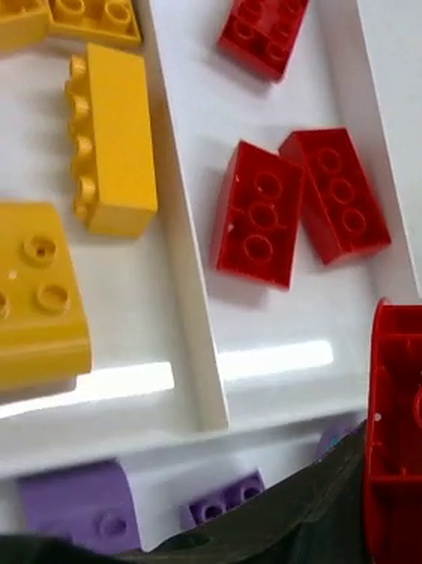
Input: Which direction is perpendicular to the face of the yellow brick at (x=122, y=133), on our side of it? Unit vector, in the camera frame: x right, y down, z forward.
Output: (0.27, -0.30, -0.92)
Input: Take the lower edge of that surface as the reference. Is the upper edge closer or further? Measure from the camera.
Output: Further
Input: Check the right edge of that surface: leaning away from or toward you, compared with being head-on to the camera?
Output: Away from me
